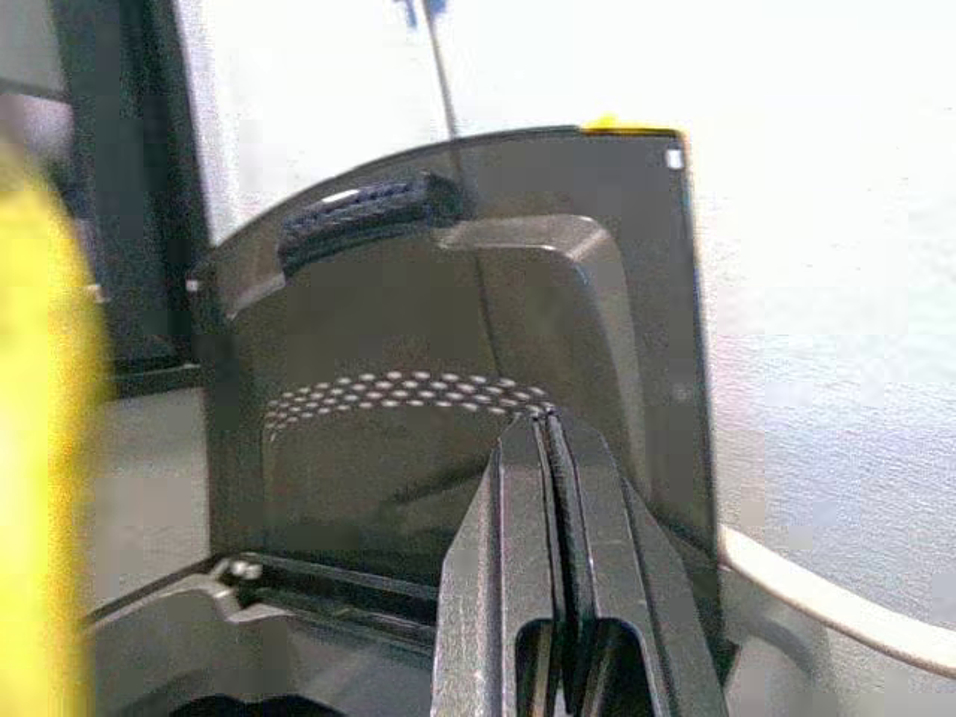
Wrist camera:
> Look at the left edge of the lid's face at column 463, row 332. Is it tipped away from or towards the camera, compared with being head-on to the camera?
Away from the camera
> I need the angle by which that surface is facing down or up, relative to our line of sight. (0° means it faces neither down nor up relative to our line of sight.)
7° down
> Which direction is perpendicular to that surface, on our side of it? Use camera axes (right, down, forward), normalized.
[-0.57, 0.14, -0.81]
